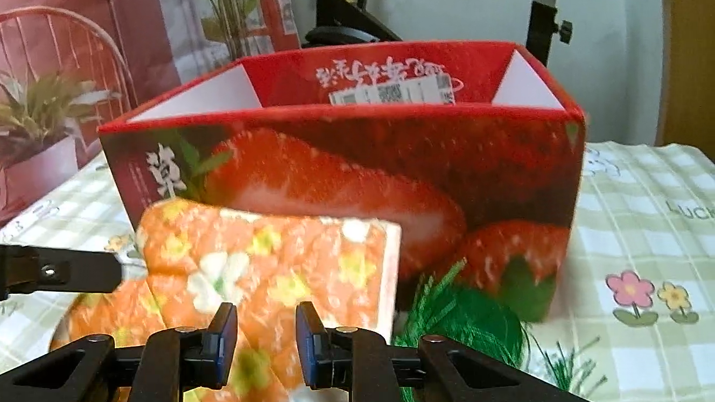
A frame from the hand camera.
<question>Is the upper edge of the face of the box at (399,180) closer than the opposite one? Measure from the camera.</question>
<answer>yes</answer>
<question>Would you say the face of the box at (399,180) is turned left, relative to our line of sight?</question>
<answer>yes</answer>
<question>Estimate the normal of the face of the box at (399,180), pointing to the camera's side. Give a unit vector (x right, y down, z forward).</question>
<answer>[-0.25, 0.49, -0.83]</answer>
